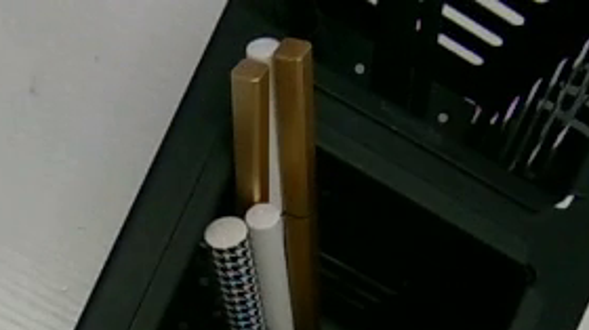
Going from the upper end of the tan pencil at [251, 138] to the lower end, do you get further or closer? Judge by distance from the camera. Further.
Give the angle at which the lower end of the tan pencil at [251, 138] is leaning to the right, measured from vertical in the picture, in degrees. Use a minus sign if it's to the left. 1
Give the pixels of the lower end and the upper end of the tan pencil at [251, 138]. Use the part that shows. [252, 212] and [250, 59]
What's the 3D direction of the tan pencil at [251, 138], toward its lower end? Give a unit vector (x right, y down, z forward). x=-0.01, y=0.83, z=0.56
